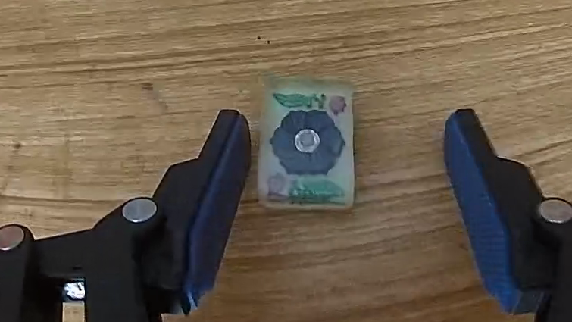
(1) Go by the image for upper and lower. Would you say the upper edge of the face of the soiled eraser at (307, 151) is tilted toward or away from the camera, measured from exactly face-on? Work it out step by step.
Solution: Normal (right, down, forward): [-0.01, -0.14, -0.99]
Result: Away
